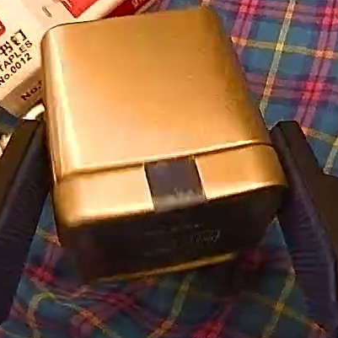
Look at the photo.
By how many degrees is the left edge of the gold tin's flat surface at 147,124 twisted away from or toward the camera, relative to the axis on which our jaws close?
toward the camera by 1°
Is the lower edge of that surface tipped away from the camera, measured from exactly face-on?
no
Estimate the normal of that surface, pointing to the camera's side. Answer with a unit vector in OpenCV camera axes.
[0.05, -0.42, -0.91]
